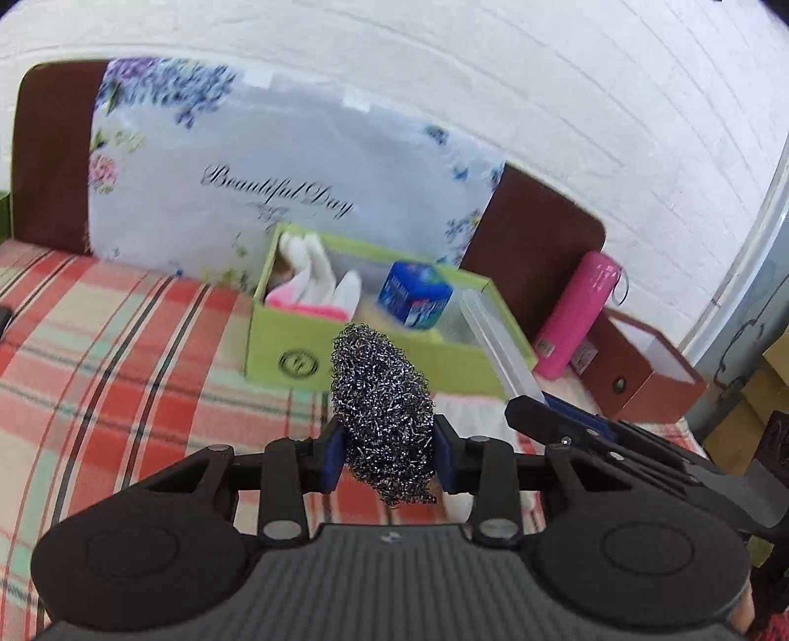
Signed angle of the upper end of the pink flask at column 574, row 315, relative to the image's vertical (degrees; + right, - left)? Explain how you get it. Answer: Ends: upper column 607, row 256; lower column 538, row 373
Result: 30
